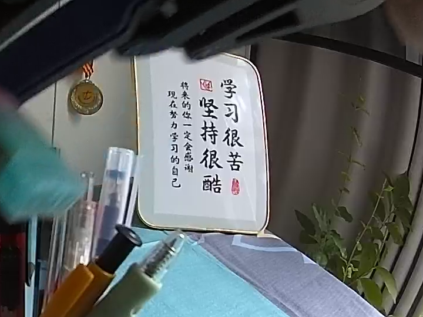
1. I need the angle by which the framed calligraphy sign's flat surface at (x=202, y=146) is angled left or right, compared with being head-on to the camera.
Right by 30°
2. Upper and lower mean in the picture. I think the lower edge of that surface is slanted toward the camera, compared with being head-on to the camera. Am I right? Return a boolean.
True
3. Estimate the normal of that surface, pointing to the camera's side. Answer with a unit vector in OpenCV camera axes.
(0.51, -0.17, -0.84)
